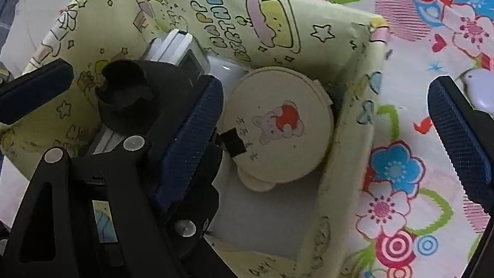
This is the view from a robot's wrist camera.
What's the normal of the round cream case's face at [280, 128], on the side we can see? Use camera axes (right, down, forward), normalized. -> x=-0.45, y=0.07, z=-0.89
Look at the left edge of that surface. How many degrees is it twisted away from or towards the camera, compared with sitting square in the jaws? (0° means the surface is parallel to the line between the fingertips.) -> 13° away
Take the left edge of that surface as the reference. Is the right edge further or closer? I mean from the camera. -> closer
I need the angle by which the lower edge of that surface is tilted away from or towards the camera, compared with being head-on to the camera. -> 3° away
